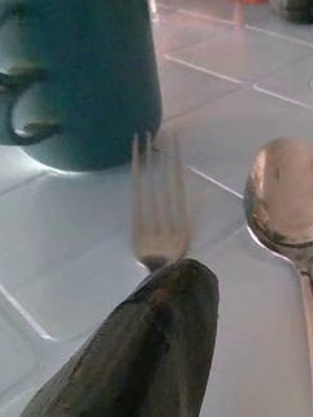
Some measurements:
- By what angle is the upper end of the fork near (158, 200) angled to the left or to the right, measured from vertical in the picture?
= Left by 3 degrees.
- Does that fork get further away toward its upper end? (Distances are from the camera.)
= Yes.
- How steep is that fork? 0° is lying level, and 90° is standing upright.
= 2 degrees.
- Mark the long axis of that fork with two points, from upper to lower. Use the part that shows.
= (155, 127) and (161, 270)
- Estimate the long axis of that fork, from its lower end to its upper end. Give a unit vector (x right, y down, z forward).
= x=-0.02, y=-0.54, z=0.84
